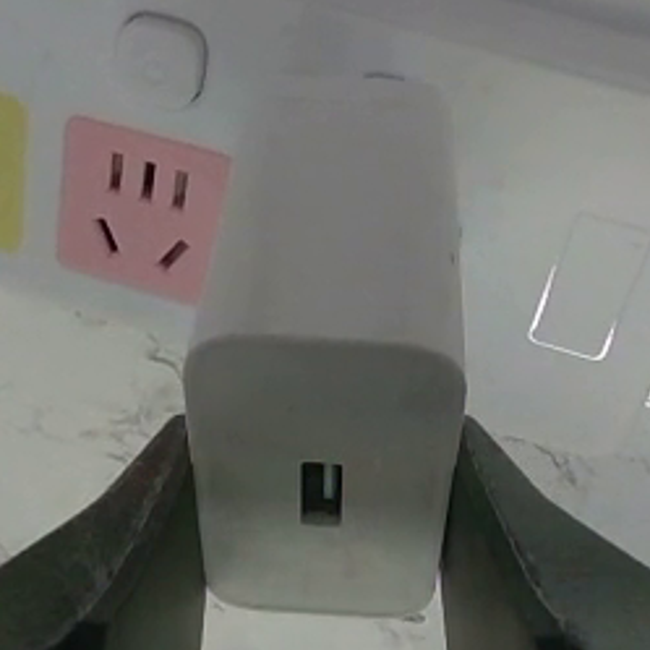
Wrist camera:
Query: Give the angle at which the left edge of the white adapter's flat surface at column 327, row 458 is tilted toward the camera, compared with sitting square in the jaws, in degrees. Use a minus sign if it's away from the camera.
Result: -3
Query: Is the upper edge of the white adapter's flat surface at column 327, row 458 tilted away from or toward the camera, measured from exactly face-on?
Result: toward
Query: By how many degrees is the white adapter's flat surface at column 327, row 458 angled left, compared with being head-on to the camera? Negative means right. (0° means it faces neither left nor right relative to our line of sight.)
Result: 4
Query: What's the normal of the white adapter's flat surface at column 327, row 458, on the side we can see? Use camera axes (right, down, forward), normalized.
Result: [-0.06, 0.55, -0.84]
